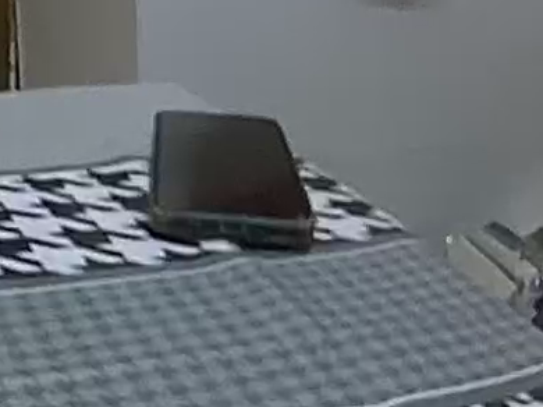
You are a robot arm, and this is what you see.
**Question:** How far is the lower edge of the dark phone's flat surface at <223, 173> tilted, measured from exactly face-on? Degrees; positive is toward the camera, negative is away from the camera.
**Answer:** 70

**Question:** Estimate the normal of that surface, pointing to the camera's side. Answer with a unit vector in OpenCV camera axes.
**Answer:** x=0.11, y=-0.92, z=-0.37

